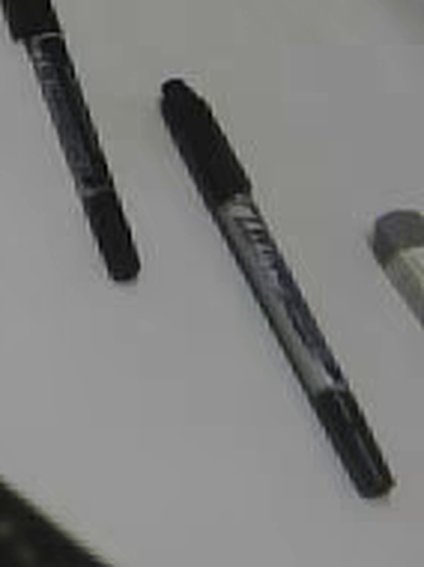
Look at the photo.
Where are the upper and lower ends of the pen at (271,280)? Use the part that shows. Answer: (169,81) and (380,495)
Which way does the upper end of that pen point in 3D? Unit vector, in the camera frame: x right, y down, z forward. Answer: (-0.33, -0.81, 0.48)
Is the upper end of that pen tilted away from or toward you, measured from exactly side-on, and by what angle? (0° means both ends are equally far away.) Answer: Away by 28 degrees
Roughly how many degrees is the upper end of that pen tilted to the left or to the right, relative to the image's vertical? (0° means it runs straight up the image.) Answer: Left by 27 degrees
